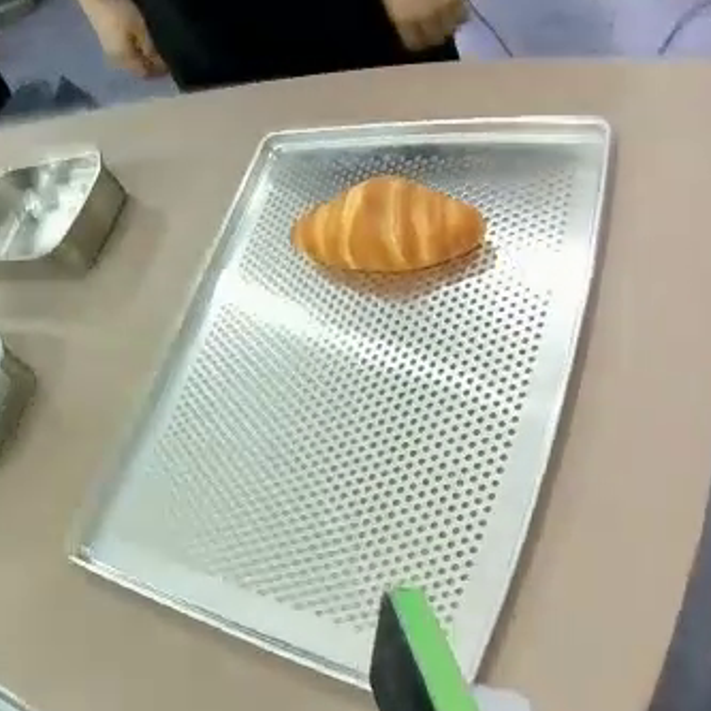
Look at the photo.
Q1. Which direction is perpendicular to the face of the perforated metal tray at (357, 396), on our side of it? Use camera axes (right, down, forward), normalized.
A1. (-0.37, -0.48, -0.80)

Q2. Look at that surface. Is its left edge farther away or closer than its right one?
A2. farther away

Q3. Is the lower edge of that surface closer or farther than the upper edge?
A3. closer

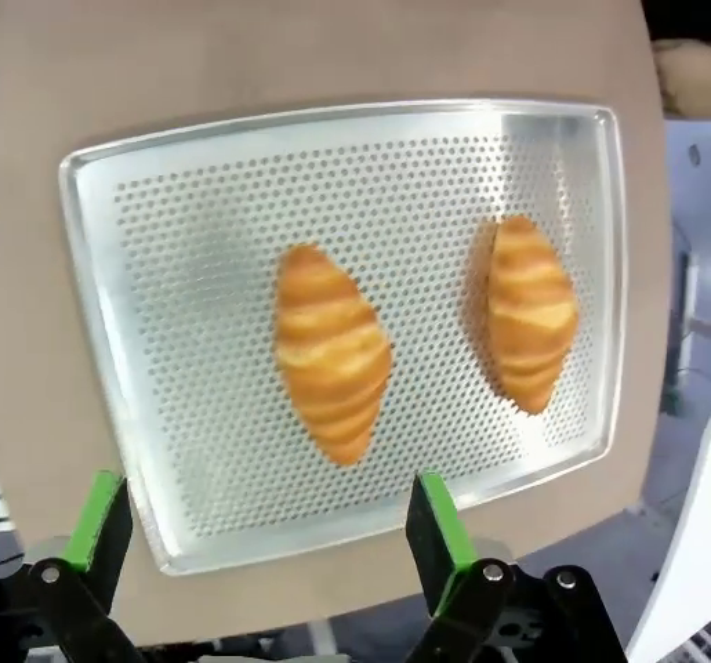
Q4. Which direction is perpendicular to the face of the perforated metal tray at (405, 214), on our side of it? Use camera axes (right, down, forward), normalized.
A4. (0.28, 0.24, -0.93)

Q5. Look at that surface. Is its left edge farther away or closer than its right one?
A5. closer

